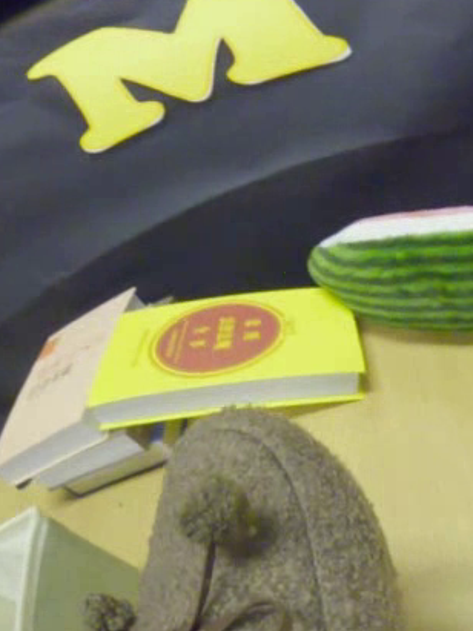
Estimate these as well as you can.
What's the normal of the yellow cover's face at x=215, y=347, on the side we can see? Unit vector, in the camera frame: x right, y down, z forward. (-0.13, -0.84, -0.52)
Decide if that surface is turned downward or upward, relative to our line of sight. up
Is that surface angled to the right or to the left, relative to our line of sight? left
